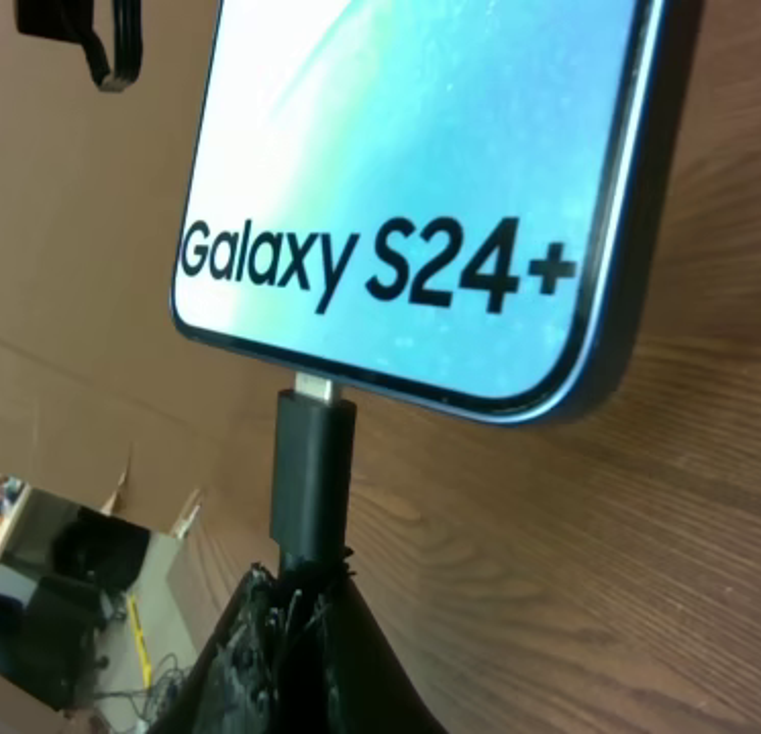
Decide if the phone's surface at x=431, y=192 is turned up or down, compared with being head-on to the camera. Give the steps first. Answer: Normal (right, down, forward): (-0.66, -0.14, -0.73)
Result: Up
